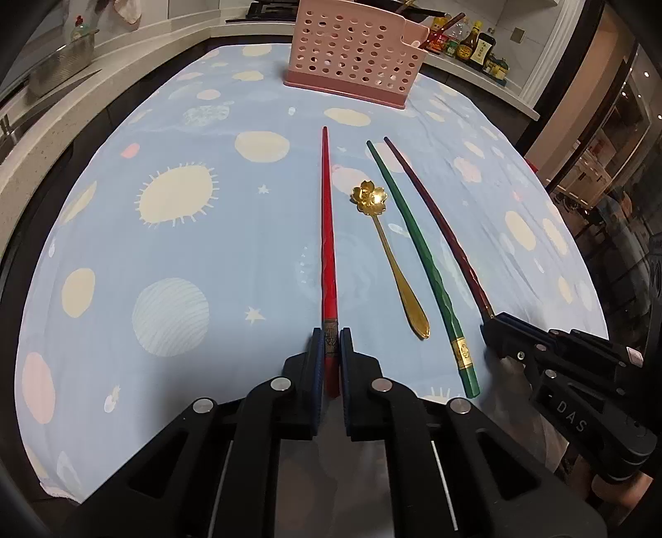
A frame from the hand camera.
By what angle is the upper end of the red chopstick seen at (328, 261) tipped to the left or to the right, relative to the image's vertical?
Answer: 2° to the left.
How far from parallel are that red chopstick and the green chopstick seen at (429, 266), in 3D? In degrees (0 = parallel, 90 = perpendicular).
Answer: 10°.
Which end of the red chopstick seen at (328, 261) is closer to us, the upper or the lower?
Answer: The lower end.
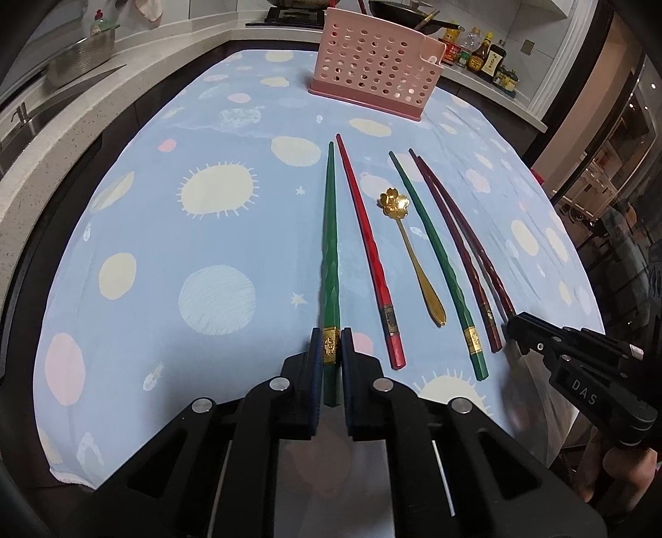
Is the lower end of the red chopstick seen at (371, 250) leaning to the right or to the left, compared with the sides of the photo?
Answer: To the right.
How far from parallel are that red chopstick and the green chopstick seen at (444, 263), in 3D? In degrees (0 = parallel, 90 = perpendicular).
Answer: 2°.
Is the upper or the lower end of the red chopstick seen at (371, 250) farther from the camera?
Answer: The upper end.
